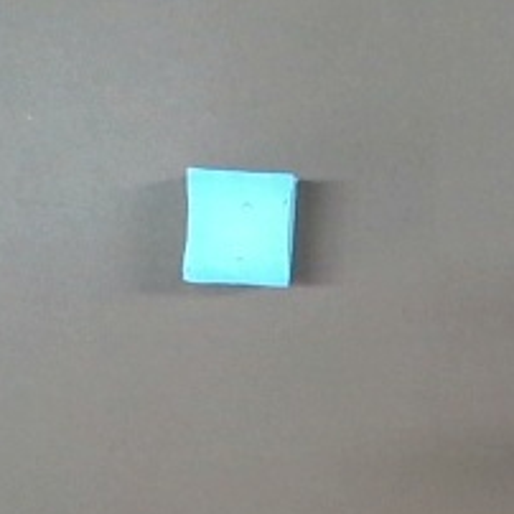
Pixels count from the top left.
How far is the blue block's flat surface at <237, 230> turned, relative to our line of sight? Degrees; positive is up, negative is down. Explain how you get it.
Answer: Normal (right, down, forward): x=-0.01, y=0.02, z=-1.00
Result: 0
